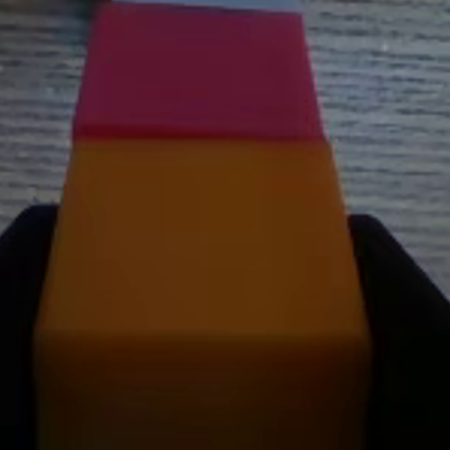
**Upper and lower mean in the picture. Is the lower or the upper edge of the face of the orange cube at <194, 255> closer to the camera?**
Lower.

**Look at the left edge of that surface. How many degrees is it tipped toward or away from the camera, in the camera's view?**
3° toward.

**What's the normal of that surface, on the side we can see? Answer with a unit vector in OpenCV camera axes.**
x=0.06, y=-0.73, z=-0.69

